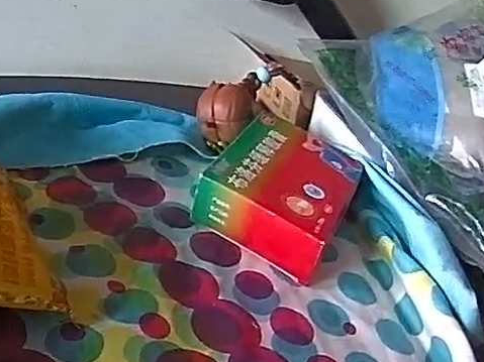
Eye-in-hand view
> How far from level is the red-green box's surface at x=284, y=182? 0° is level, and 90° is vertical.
3 degrees.
